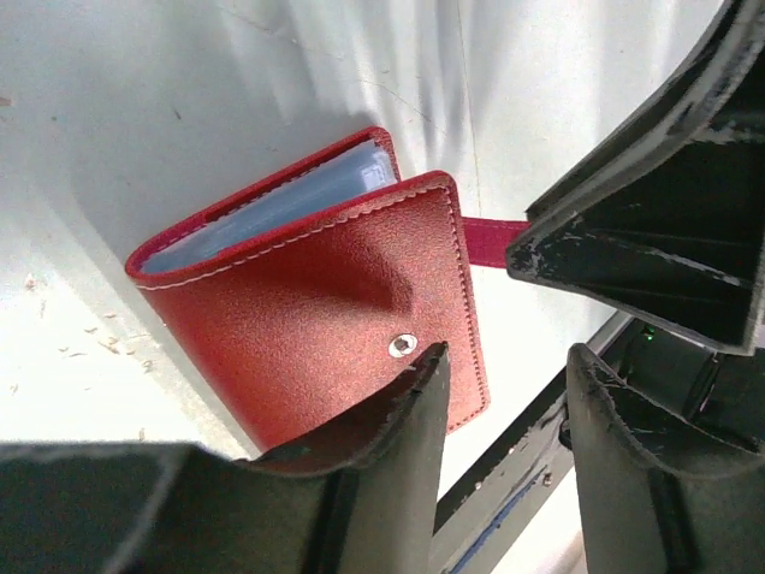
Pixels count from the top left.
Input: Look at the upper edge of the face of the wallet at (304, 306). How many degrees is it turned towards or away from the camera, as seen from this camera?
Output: Towards the camera by 29 deg.
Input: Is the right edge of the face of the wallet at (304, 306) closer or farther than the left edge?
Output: Farther.
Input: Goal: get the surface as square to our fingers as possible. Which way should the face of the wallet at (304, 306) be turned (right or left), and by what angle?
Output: Turn it left by 35 deg.
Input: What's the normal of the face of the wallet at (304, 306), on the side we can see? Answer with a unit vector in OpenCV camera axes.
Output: [0.37, 0.44, -0.82]
